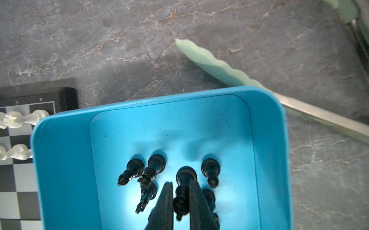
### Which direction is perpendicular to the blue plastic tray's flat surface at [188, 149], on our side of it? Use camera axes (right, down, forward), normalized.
(-0.09, 0.05, -0.99)

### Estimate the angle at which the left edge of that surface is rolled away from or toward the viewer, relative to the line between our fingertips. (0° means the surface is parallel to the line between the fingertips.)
7 degrees away.

